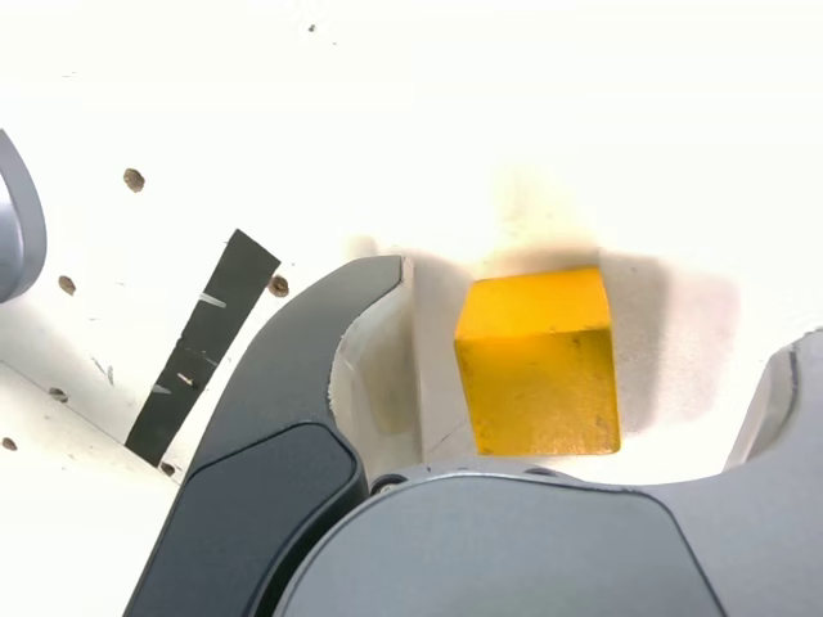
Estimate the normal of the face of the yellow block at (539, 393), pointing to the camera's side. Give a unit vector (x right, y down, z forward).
x=-0.21, y=0.40, z=-0.89
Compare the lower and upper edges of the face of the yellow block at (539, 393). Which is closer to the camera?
Upper
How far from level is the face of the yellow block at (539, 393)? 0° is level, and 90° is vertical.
3°
